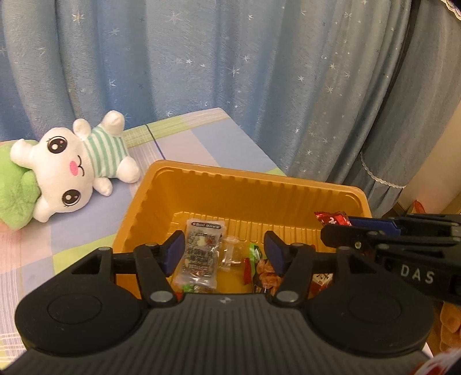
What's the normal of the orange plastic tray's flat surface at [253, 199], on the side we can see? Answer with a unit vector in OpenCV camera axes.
x=-0.11, y=0.57, z=-0.82
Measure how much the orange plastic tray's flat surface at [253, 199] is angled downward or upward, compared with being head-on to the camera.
38° down.
